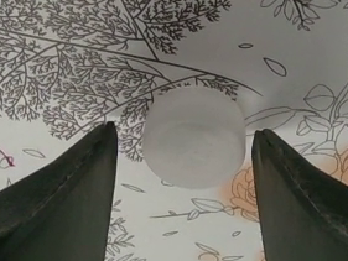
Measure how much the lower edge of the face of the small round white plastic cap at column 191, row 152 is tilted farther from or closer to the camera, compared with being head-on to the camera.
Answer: 31° farther
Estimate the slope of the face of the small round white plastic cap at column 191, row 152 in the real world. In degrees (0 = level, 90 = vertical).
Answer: 10°
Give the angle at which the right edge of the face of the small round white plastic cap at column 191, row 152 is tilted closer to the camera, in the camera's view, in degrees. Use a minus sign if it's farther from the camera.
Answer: 1
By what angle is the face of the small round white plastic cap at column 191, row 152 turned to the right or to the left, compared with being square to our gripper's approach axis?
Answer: 1° left
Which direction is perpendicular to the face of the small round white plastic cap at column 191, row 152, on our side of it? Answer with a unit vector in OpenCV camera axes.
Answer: [-0.05, 0.48, -0.88]
